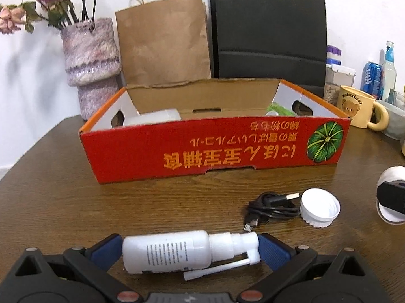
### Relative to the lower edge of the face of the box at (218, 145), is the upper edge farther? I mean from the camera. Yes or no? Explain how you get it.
Normal (right, down, forward): x=0.11, y=0.54, z=-0.83
Result: No.

